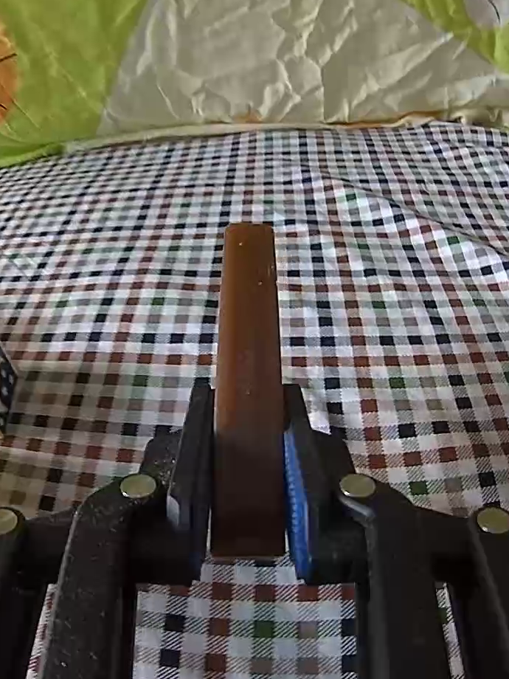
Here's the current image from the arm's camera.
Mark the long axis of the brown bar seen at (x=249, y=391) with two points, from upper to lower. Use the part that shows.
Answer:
(x=248, y=223) and (x=250, y=557)
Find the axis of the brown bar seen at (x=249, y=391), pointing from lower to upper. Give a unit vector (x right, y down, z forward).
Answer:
x=-0.01, y=-0.86, z=0.51
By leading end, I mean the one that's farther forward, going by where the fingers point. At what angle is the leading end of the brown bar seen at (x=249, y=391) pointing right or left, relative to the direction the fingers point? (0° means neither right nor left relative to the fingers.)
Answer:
0°
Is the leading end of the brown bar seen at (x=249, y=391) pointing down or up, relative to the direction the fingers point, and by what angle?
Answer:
37° up
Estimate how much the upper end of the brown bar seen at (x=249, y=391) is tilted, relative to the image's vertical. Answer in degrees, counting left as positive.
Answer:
0
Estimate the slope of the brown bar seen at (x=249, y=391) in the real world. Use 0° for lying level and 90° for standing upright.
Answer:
12°
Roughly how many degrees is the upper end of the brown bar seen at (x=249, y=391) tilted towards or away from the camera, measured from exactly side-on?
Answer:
28° away from the camera
